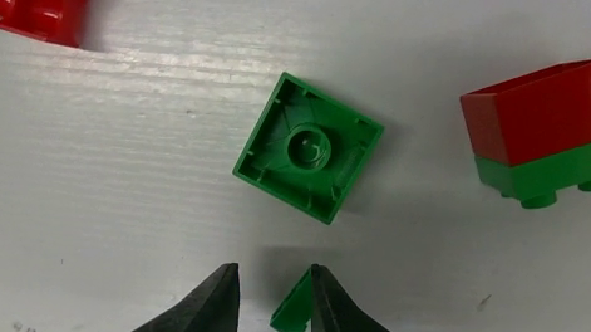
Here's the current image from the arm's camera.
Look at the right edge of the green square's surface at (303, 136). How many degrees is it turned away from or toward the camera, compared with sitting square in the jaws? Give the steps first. Normal (right, down, forward): (-0.05, 0.13, -0.99)
Line between the fingertips: (1.00, 0.00, 0.00)
Result: Toward by 3°.
